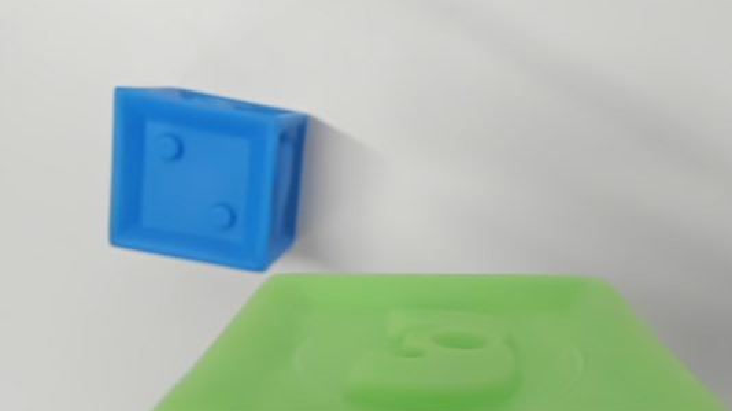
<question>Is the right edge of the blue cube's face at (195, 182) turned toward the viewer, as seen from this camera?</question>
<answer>yes</answer>
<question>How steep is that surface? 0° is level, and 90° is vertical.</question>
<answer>3°</answer>
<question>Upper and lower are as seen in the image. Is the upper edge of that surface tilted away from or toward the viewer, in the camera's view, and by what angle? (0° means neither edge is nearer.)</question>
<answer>6° toward the viewer</answer>
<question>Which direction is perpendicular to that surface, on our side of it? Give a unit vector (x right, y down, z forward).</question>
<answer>x=-0.16, y=0.12, z=-0.98</answer>
